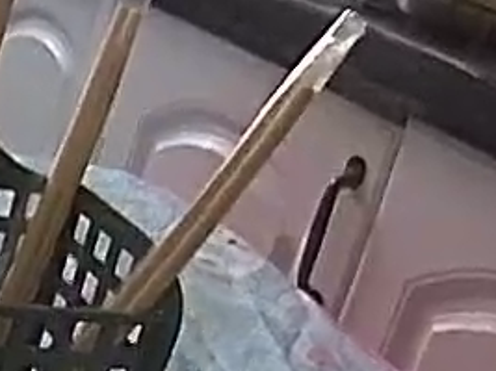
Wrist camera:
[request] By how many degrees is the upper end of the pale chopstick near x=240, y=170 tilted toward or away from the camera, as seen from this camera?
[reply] 2° toward
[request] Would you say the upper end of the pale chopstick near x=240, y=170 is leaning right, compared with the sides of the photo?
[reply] yes
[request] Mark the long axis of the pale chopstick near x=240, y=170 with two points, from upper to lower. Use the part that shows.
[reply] x=356, y=14 and x=117, y=322
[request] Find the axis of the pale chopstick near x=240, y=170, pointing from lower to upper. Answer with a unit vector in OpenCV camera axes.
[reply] (0.63, -0.77, -0.04)
